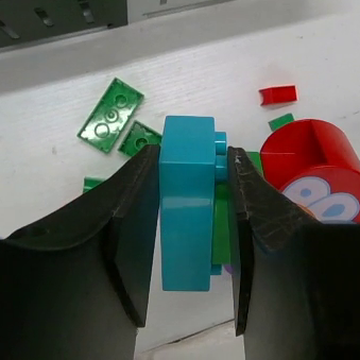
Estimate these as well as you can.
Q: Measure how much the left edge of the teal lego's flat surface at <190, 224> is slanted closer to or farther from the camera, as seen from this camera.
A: farther by 1 degree
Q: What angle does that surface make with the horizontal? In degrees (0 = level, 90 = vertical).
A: 31 degrees
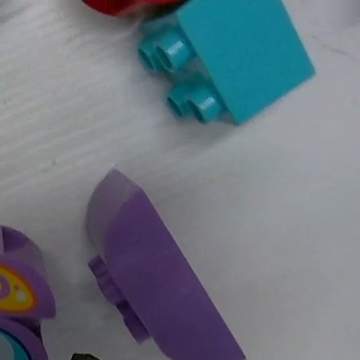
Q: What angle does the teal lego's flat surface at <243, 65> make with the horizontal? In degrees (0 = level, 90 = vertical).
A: 1 degree
